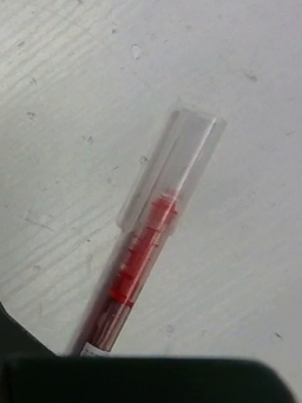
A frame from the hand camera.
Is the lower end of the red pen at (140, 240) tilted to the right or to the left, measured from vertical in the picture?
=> to the left
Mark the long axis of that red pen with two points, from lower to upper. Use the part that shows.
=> (86, 361) and (196, 112)
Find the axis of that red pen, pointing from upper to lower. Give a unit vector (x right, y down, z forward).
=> [-0.37, 0.92, -0.10]
